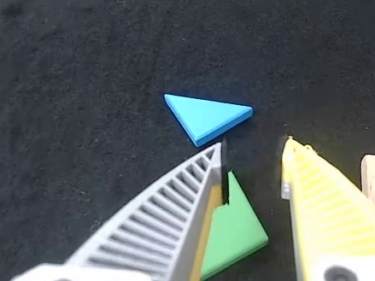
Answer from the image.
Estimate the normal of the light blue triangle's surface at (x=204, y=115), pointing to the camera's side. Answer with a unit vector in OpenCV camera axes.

(-0.15, -0.50, -0.85)

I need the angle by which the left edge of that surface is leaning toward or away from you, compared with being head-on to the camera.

away by 8 deg

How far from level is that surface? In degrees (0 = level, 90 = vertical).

3 deg

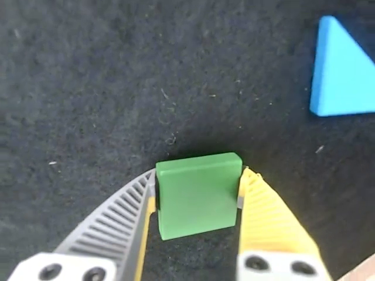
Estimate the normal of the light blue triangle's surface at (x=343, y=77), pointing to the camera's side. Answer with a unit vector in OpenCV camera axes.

(0.04, 0.38, -0.92)

